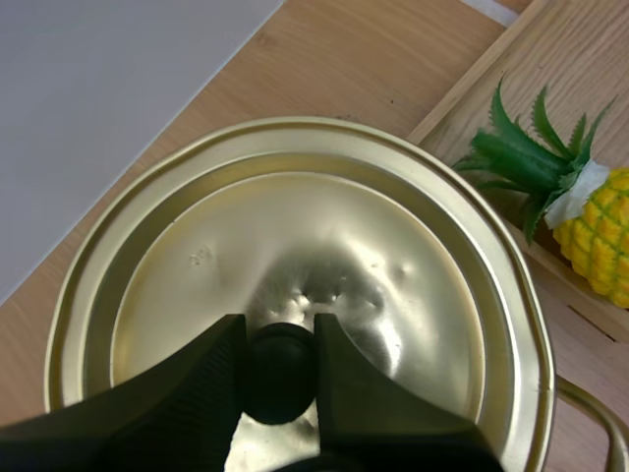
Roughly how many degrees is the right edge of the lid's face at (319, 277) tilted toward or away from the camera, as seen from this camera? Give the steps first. Normal (right, down, forward): (-0.10, -0.06, -0.99)
Result: Toward by 5°
